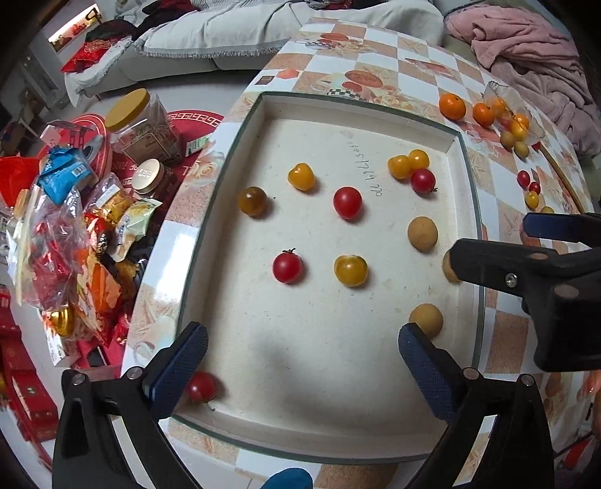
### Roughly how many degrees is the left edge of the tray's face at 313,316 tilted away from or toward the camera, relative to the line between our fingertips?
2 deg away

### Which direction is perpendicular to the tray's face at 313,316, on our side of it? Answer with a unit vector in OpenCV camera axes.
[-0.03, -0.31, -0.95]

